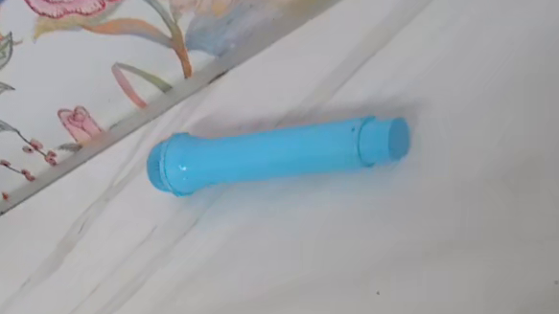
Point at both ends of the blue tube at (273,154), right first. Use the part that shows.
(410,137) and (147,170)

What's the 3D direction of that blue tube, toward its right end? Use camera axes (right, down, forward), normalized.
x=0.81, y=-0.06, z=-0.59

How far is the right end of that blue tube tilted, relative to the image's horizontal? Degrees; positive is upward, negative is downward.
7

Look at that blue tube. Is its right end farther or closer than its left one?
closer

